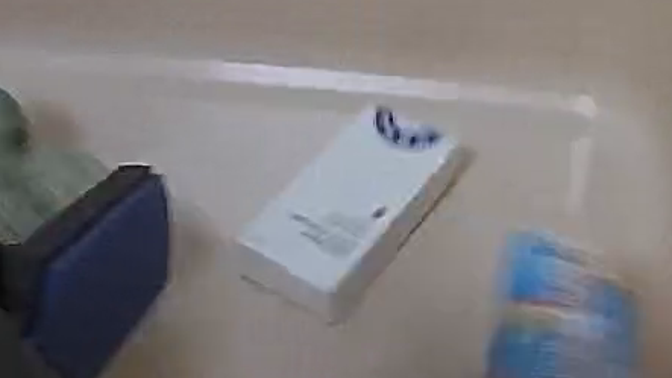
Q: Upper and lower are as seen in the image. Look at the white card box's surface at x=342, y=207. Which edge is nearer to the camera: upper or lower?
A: Lower
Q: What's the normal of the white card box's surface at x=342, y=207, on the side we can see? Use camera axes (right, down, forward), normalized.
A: (-0.08, -0.63, -0.77)
